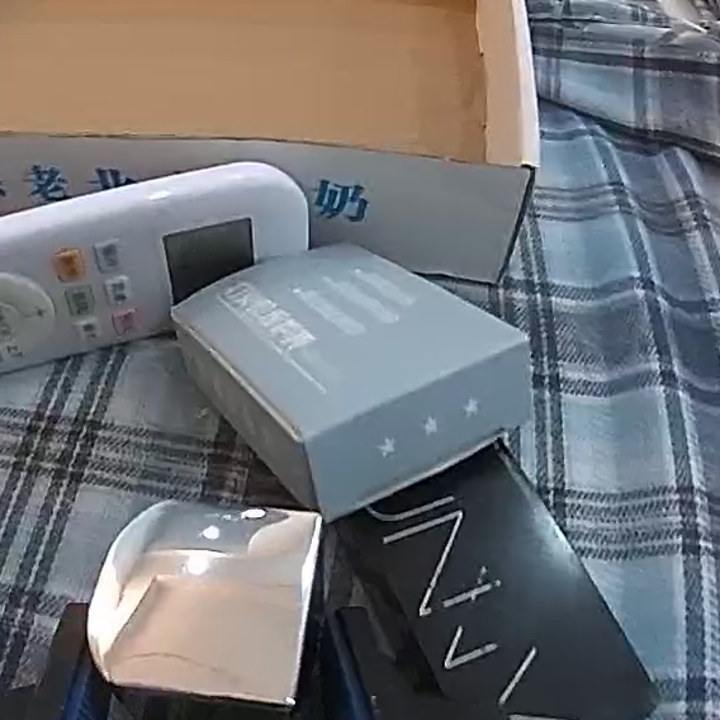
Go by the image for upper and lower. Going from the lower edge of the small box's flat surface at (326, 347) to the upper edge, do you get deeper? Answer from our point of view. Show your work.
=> Normal (right, down, forward): (-0.11, -0.83, -0.55)
Result: Yes
